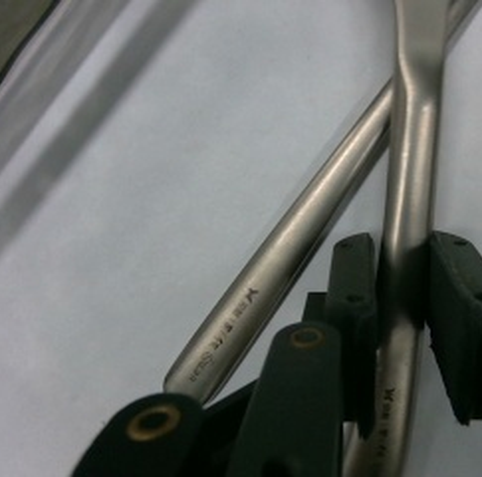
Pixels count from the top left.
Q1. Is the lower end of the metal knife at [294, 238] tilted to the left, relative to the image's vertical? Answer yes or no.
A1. yes

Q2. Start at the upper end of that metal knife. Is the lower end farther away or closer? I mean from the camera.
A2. farther away

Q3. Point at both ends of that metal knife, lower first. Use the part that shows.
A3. [179, 398] and [401, 89]

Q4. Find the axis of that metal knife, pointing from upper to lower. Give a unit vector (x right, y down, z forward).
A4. [-0.55, 0.81, 0.21]

